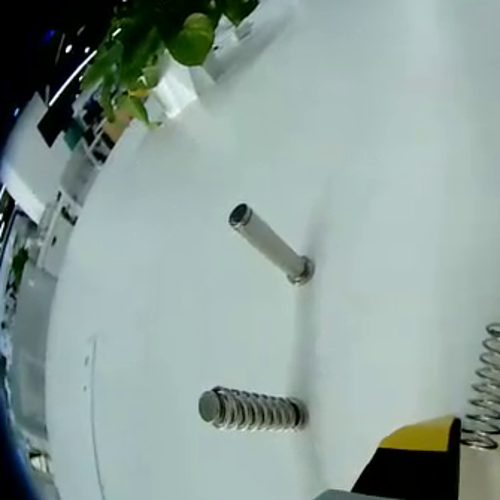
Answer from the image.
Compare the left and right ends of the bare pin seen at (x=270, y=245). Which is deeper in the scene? right
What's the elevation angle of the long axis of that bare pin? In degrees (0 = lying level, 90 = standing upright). 88°
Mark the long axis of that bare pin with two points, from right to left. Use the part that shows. (x=309, y=279) and (x=233, y=210)
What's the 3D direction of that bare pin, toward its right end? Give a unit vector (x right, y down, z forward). [0.61, 0.45, 0.65]
